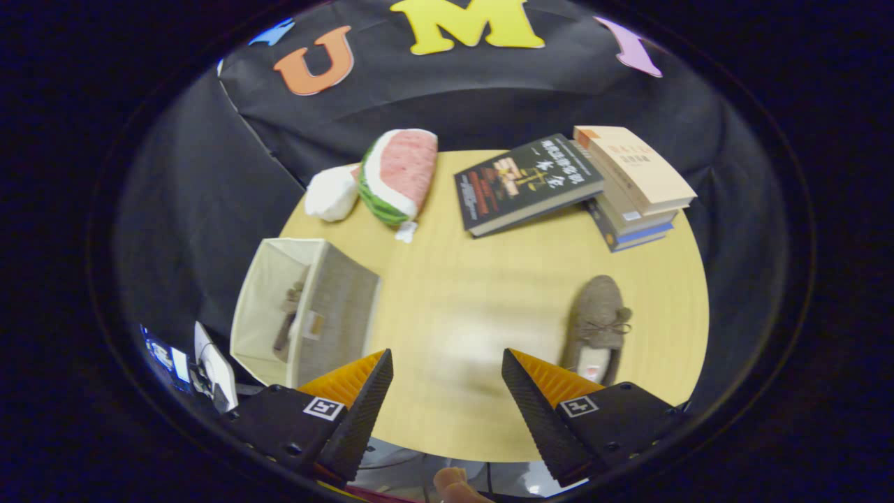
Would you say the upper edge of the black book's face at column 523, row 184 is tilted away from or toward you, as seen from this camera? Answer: away
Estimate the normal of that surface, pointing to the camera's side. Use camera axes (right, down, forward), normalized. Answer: [-0.51, -0.36, -0.78]
